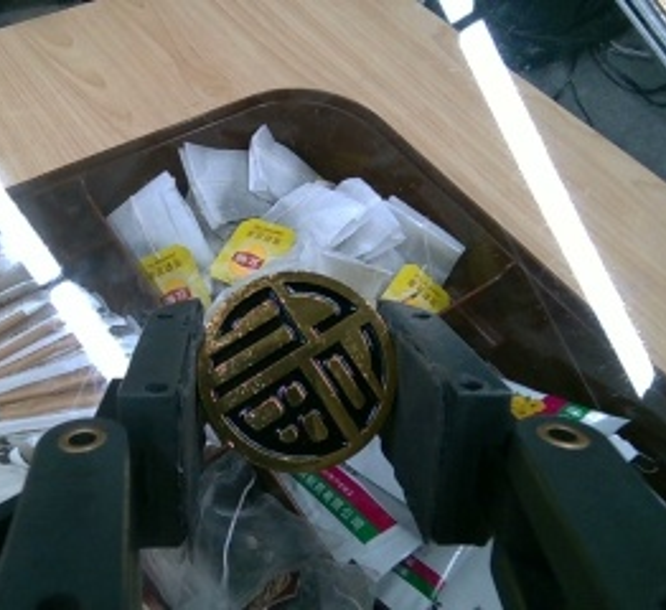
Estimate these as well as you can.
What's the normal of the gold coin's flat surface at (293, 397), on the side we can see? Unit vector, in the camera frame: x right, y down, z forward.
(0.10, -0.37, -0.92)
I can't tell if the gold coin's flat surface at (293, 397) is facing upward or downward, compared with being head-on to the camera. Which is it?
Upward
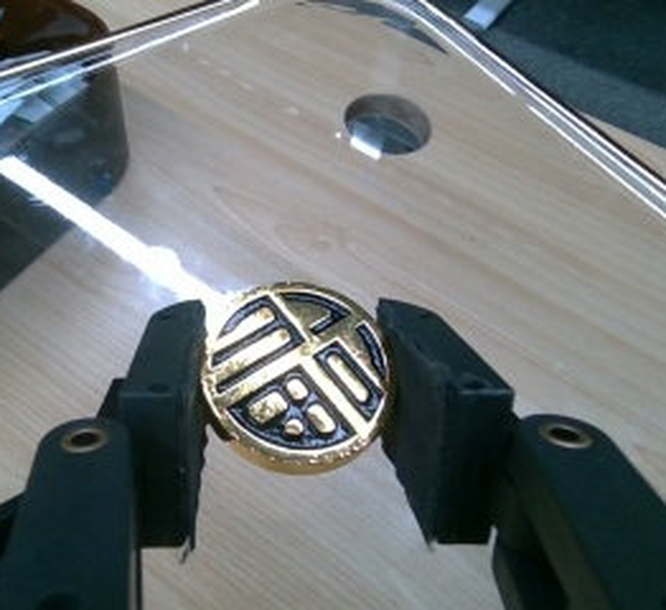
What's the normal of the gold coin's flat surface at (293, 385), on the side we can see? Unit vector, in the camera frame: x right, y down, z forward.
(0.11, -0.49, -0.86)
